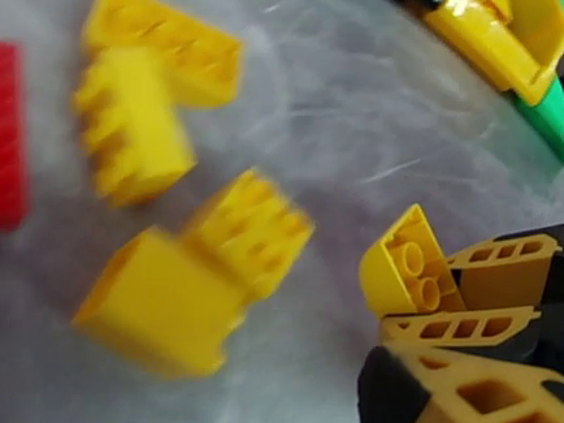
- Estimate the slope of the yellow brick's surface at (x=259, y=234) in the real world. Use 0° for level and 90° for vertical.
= 7°
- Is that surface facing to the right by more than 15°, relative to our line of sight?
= yes
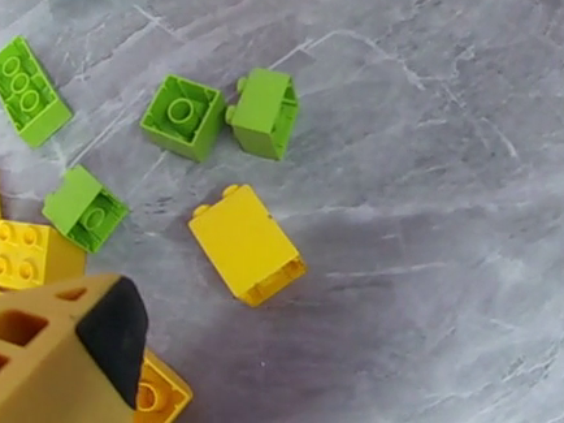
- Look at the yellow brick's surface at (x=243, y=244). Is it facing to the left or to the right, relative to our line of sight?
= to the left
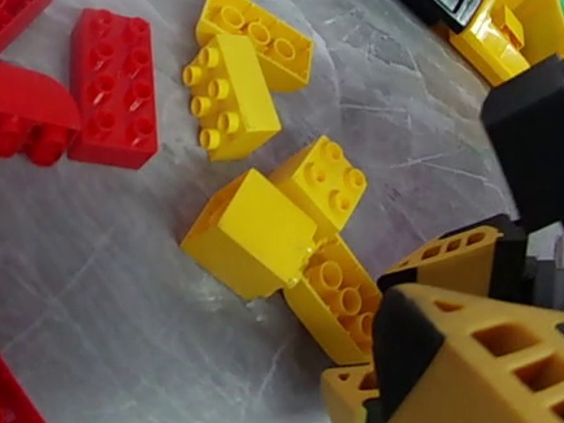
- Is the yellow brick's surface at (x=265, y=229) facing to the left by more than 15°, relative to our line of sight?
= no
